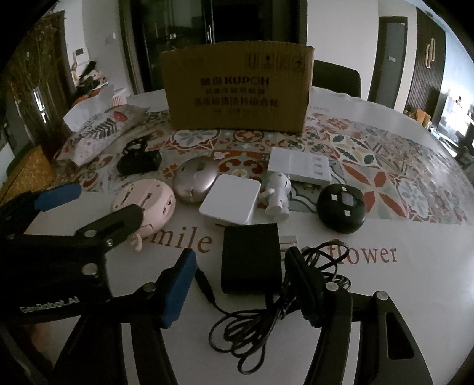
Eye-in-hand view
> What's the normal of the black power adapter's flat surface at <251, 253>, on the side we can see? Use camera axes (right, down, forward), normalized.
(-0.16, -0.67, -0.72)
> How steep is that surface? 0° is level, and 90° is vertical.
7°.
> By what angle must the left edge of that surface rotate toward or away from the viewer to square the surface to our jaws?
Turn it toward the viewer by 9°.
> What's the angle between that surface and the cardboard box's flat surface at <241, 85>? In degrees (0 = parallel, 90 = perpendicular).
90°.
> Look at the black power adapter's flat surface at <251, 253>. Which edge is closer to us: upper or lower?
The lower edge.
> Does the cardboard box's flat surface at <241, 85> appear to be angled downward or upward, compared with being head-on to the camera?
Downward.
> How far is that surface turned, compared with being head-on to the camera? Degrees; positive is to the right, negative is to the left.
-10
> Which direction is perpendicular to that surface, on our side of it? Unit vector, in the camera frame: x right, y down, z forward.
(-0.19, 0.74, -0.65)
